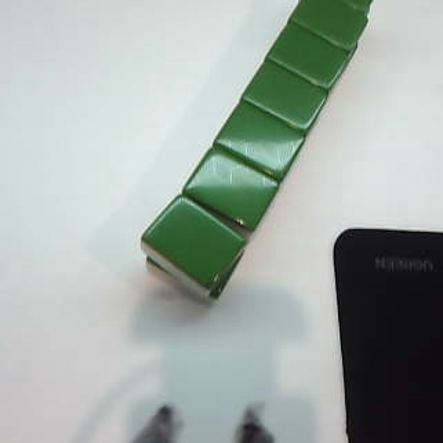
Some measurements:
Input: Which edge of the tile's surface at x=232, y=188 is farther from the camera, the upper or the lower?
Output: the upper edge
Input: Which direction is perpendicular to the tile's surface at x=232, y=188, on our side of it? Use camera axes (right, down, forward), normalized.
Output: (0.12, -0.35, -0.93)
